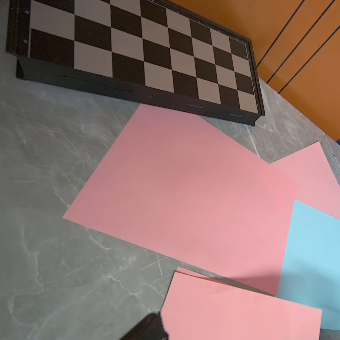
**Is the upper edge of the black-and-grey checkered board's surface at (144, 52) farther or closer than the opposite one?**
Farther.

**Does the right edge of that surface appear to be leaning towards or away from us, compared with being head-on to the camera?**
Away.

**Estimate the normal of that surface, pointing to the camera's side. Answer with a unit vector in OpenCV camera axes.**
(0.22, -0.37, -0.90)

